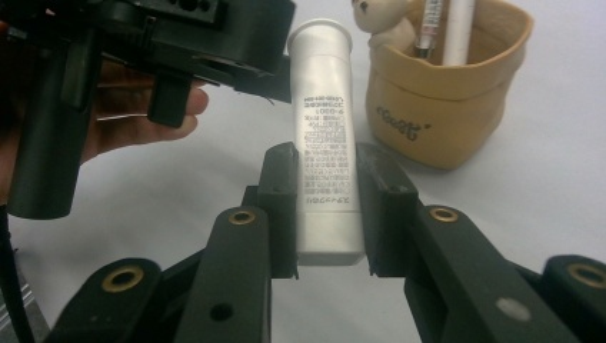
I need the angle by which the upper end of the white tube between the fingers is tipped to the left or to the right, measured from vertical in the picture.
left by 2°
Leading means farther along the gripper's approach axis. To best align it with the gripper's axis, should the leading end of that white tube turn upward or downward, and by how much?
turn it down by 44°
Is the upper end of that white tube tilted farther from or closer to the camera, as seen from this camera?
farther
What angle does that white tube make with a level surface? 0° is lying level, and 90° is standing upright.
11°
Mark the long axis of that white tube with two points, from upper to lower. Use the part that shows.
(321, 19) and (331, 265)
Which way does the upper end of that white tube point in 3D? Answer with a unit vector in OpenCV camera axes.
(0.00, -0.89, 0.47)
